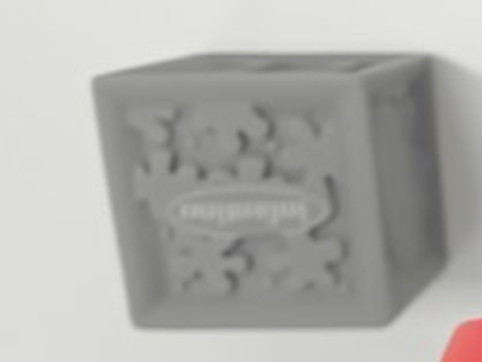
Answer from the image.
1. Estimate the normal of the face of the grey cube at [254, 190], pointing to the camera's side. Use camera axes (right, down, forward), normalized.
(-0.38, 0.17, -0.91)
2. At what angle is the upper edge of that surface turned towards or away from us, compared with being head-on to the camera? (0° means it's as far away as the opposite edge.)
11 degrees towards us.
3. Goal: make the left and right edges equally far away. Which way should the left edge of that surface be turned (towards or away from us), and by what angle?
Turn it 22 degrees towards us.
